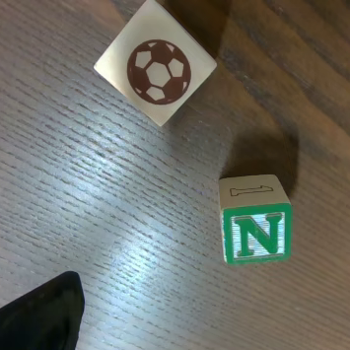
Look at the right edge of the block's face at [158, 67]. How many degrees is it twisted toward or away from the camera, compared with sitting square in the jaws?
Away from the camera by 3°
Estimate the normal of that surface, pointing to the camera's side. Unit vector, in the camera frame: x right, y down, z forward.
(-0.09, 0.38, -0.92)
